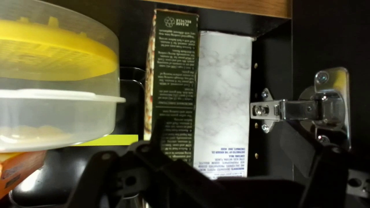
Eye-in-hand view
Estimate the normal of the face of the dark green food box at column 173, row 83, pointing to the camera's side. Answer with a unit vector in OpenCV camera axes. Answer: [0.22, -0.01, -0.98]
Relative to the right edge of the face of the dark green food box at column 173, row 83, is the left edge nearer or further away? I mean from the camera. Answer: nearer
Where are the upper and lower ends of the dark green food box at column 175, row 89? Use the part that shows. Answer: column 173, row 9 and column 176, row 165
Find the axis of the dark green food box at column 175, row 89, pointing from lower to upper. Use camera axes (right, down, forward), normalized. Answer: [-0.01, -1.00, 0.01]
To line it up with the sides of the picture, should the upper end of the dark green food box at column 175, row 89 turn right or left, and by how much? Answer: turn it 1° right
